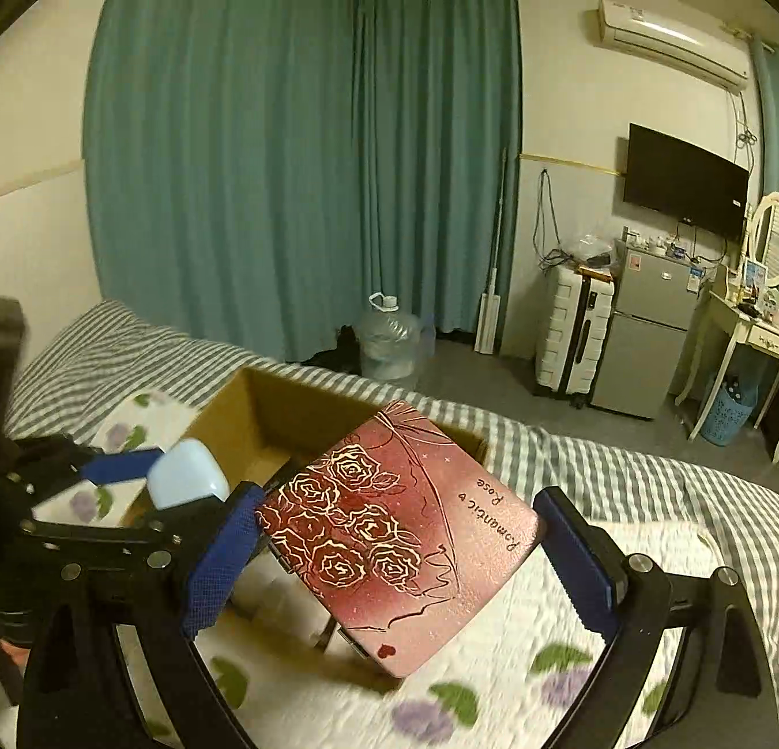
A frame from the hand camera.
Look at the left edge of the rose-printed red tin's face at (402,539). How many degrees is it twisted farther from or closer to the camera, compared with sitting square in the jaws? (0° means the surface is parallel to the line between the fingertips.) 2 degrees closer to the camera
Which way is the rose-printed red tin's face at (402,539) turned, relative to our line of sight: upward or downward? upward
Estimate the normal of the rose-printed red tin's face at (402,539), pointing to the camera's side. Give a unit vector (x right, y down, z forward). x=0.02, y=-0.63, z=-0.78
